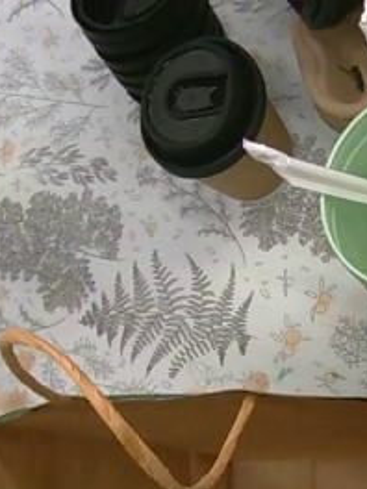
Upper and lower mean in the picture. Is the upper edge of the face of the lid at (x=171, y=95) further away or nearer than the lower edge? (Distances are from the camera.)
Further away
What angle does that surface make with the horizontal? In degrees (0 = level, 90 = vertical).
1°
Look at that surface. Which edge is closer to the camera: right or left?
The right edge
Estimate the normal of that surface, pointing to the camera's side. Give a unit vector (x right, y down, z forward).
x=-0.51, y=-0.30, z=-0.80
